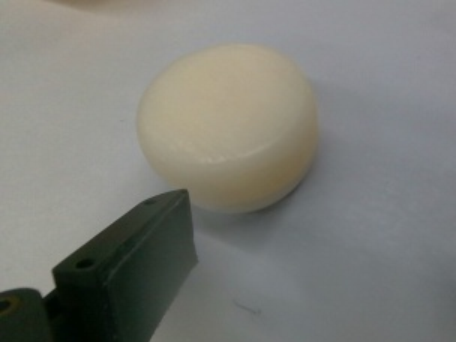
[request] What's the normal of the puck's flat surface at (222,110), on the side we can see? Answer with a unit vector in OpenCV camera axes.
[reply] x=-0.25, y=-0.48, z=-0.84
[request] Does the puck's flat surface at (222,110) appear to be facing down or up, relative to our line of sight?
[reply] Up.
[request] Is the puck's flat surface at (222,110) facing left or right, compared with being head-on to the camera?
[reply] Left.
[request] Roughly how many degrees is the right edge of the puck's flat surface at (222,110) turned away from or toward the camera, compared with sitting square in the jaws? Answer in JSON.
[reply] {"direction": "toward", "degrees": 1}
